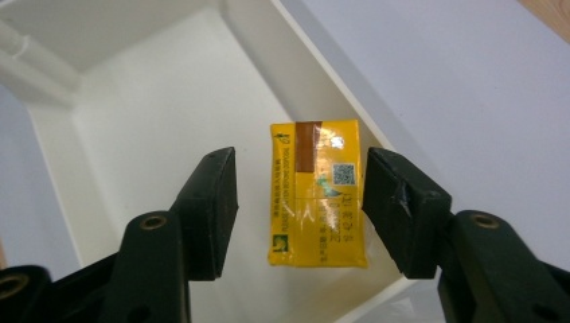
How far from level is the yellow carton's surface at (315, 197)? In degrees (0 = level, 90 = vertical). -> 2 degrees
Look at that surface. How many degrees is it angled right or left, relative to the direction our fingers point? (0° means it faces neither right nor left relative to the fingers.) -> Left by 7 degrees
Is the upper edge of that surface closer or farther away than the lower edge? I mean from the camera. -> Farther away
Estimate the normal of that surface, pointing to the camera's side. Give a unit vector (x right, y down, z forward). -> [-0.10, -0.27, -0.96]
